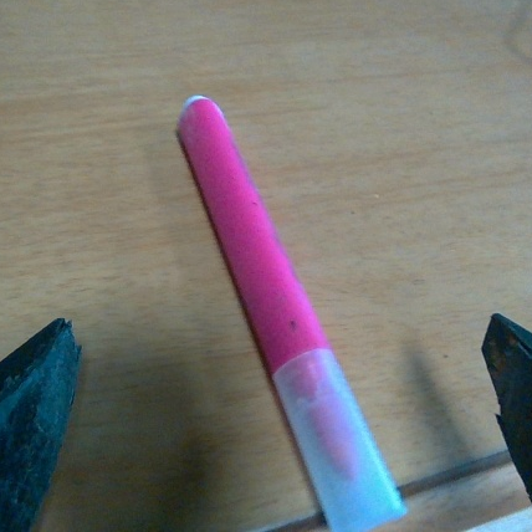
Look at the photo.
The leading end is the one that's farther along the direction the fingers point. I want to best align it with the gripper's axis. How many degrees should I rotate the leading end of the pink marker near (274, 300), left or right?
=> turn it right by 20 degrees
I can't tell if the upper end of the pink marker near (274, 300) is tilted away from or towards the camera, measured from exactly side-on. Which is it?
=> away
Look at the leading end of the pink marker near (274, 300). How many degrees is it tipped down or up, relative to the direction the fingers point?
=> up by 23 degrees
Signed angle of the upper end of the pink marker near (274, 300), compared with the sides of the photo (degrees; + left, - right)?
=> 23
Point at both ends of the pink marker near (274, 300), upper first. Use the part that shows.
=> (188, 99) and (371, 528)
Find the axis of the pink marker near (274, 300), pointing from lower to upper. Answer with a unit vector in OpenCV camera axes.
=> [-0.34, -0.79, 0.50]
